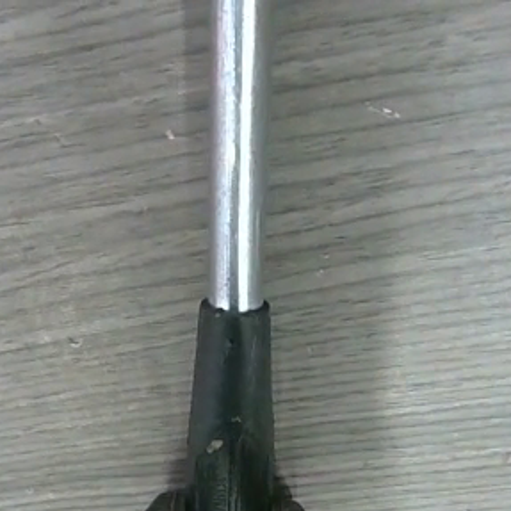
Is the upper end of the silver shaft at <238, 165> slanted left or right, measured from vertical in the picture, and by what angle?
1° right.
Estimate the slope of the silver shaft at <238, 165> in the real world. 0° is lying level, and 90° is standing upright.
4°.
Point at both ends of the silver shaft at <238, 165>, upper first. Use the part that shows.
<242, 0> and <235, 310>
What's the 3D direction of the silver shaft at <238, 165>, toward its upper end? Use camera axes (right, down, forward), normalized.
(0.03, -0.98, -0.20)
